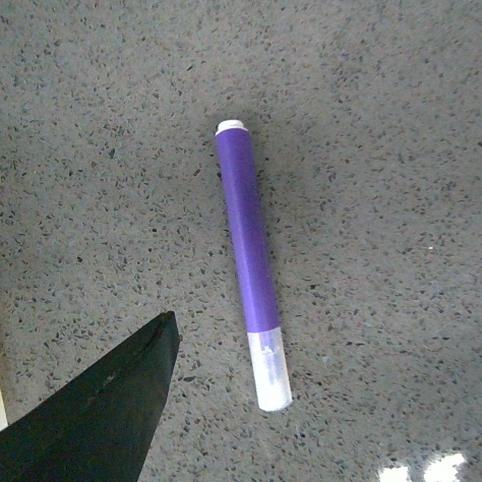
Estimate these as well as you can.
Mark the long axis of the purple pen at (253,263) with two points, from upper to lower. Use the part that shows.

(229,120) and (277,410)

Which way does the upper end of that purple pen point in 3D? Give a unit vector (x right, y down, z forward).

[-0.16, -0.98, 0.10]

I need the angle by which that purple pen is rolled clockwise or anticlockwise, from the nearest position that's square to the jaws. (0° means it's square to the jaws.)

anticlockwise by 14°

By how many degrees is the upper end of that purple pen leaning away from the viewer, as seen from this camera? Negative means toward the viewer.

3

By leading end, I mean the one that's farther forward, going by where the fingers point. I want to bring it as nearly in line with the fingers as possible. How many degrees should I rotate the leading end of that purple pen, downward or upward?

turn it downward by 56°

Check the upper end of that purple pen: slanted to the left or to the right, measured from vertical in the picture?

to the left

